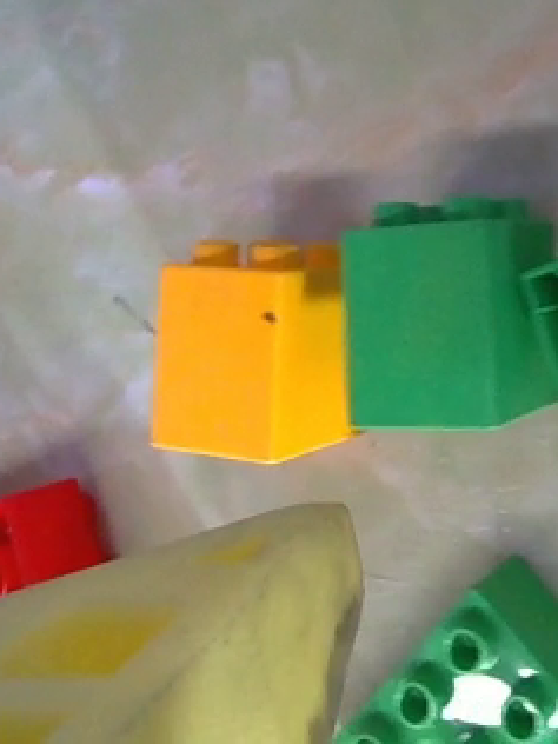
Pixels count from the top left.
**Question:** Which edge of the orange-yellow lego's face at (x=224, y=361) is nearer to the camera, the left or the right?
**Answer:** The right edge

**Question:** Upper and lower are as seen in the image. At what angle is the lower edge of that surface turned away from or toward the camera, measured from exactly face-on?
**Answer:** 8 degrees away from the camera

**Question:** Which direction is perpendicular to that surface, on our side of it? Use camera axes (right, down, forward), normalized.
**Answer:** [-0.63, 0.12, -0.77]

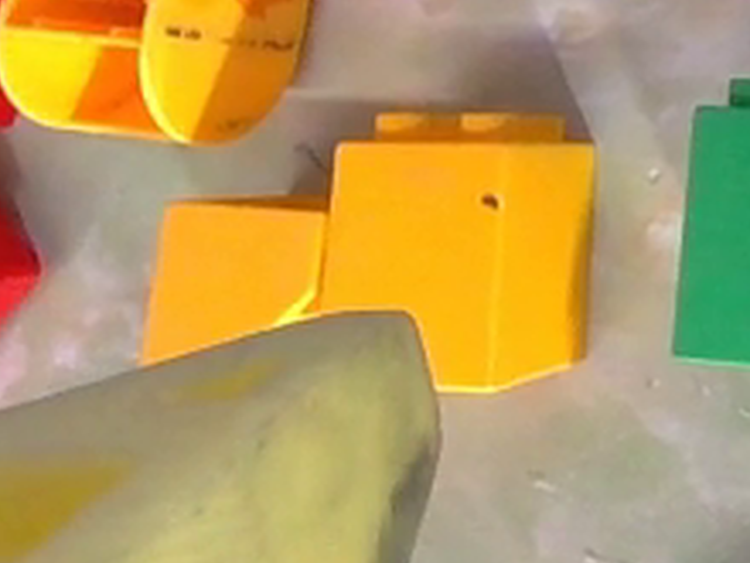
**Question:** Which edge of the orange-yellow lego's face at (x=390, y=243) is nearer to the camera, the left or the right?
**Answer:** The right edge

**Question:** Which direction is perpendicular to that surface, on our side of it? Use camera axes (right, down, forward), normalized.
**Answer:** [-0.57, 0.05, -0.82]

